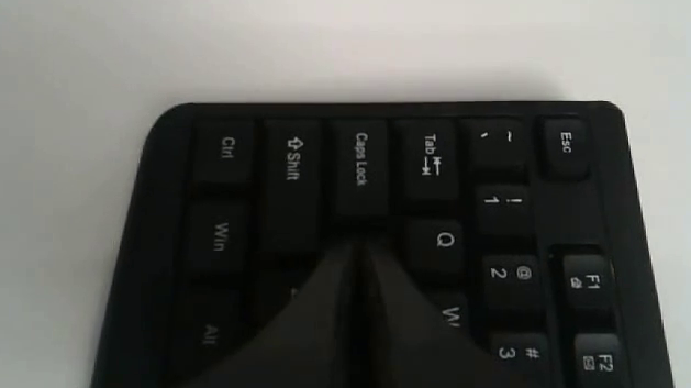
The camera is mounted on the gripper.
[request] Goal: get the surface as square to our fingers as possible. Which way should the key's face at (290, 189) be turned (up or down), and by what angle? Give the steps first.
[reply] Normal (right, down, forward): x=-0.01, y=-0.29, z=-0.96
Fingers: x=0.00, y=-0.41, z=0.91
Result: Turn it 41° down
